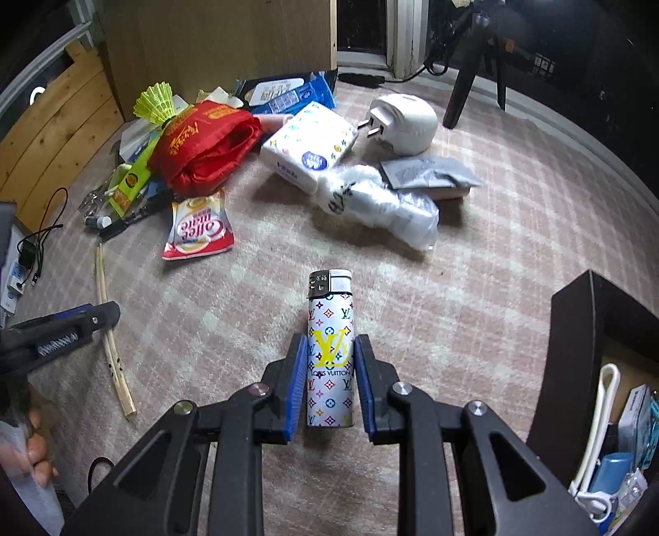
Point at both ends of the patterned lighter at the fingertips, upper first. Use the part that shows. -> <331, 269> and <329, 426>
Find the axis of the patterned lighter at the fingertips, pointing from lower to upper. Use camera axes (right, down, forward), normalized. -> x=0.02, y=-0.91, z=0.41
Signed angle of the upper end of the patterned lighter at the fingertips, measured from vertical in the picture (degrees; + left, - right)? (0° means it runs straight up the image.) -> -1
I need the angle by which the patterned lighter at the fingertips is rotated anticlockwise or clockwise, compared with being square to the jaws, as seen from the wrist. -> Clockwise by 1°.
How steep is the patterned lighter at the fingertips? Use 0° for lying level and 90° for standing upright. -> 2°.
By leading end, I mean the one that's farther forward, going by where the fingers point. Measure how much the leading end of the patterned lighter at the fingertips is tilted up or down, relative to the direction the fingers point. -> Up by 52°.
